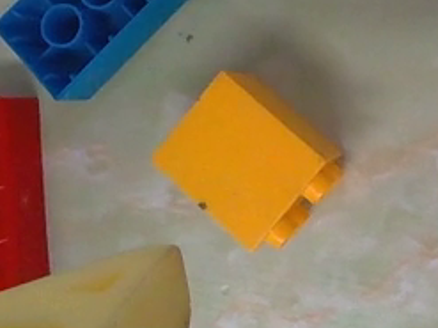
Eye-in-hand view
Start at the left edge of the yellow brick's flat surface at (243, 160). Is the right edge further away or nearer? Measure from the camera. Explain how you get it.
Normal (right, down, forward): x=-0.32, y=0.08, z=-0.94
Result: nearer
